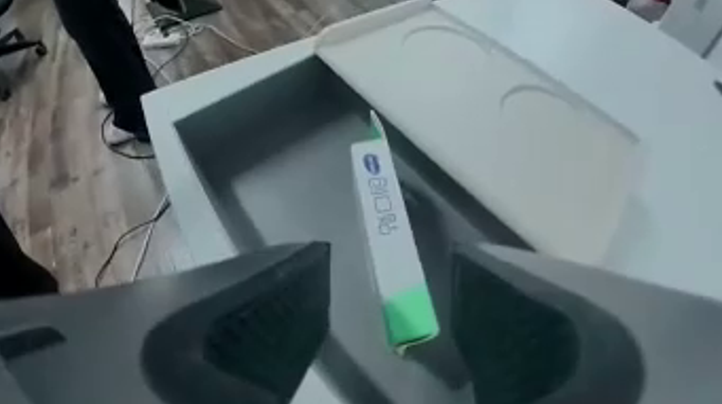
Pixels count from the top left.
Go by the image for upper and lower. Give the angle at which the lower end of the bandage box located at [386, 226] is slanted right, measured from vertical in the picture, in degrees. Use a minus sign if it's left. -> 14
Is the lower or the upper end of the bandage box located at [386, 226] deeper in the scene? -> the upper end
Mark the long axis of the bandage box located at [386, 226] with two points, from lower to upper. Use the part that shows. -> [419, 348] and [359, 113]
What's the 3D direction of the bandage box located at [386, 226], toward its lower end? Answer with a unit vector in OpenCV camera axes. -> [0.19, 0.90, -0.40]
